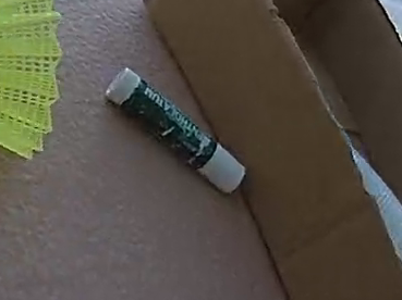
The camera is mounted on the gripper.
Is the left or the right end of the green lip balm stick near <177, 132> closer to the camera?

The left end

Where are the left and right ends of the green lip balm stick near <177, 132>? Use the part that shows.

<113, 79> and <240, 187>

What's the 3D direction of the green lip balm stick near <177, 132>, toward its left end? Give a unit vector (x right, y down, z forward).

(-0.73, -0.61, -0.32)

